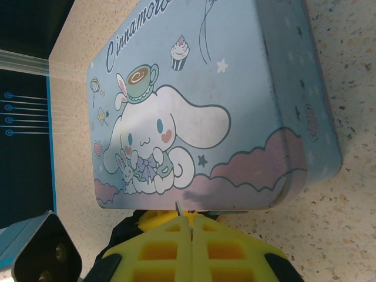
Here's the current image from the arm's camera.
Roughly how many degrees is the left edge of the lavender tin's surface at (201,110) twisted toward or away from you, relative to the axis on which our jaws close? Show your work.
Normal (right, down, forward): [-0.74, 0.00, -0.68]
Line between the fingertips: [1.00, -0.01, -0.01]
Result: Away by 47 deg.

